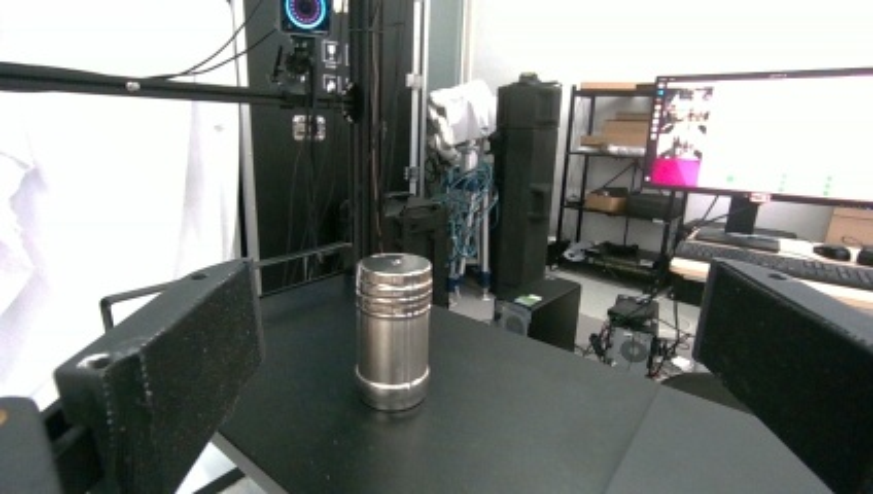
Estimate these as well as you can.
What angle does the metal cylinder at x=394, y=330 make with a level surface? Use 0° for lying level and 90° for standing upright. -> 87°
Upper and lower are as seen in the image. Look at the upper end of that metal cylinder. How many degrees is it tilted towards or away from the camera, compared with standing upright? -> away by 1°
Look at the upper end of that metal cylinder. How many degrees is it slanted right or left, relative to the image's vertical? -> left by 2°
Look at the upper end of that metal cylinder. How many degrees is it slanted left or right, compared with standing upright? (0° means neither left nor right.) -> left by 3°
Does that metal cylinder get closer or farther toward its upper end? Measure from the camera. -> closer
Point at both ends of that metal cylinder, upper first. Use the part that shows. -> x=391, y=254 and x=397, y=410
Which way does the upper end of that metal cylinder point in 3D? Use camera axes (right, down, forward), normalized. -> [-0.01, -0.97, -0.25]
